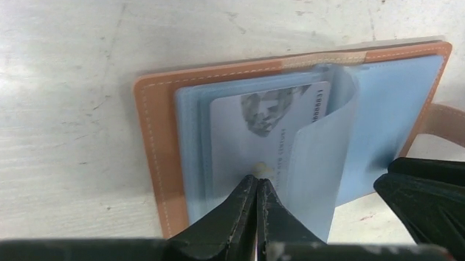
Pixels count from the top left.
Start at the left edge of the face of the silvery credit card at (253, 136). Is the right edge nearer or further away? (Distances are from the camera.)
further away
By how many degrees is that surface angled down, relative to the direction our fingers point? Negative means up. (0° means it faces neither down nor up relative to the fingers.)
-15
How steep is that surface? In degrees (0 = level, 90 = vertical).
4 degrees
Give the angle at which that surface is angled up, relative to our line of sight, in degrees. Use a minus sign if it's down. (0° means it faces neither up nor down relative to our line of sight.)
-33
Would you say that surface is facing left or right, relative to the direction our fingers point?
right
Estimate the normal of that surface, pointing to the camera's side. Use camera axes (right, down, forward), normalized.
x=0.27, y=0.50, z=-0.82
